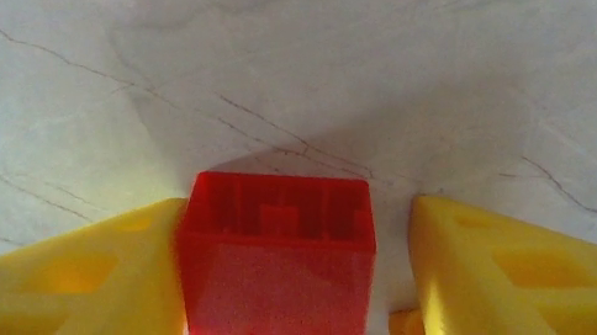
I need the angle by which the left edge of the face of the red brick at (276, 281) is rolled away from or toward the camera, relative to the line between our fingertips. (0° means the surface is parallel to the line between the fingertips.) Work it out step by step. Normal (right, down, forward): x=-0.07, y=0.62, z=-0.78
Line between the fingertips: x=1.00, y=-0.01, z=-0.01
Result: Away from the camera by 4 degrees
